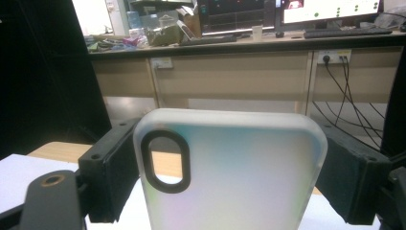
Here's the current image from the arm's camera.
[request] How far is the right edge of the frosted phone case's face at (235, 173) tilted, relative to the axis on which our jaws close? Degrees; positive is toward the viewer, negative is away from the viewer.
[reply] 5
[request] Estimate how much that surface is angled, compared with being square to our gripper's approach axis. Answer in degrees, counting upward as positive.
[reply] -6
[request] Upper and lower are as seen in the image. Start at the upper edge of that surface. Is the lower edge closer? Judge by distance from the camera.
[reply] no
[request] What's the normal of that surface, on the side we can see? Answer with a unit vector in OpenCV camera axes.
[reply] x=-0.07, y=0.40, z=-0.91
